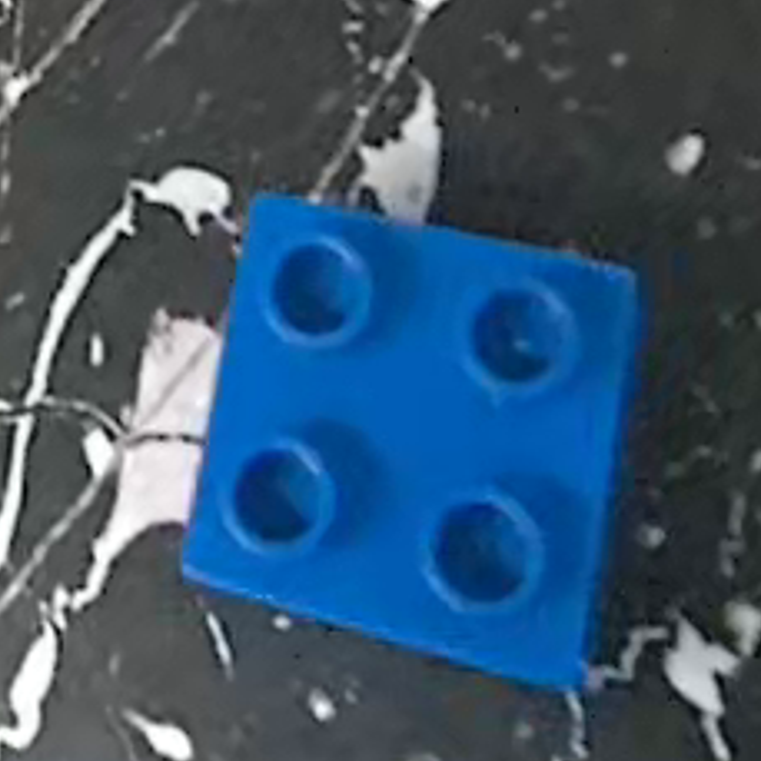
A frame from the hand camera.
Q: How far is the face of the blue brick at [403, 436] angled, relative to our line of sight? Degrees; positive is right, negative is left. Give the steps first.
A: Normal (right, down, forward): (-0.14, -0.16, -0.98)
Result: -8
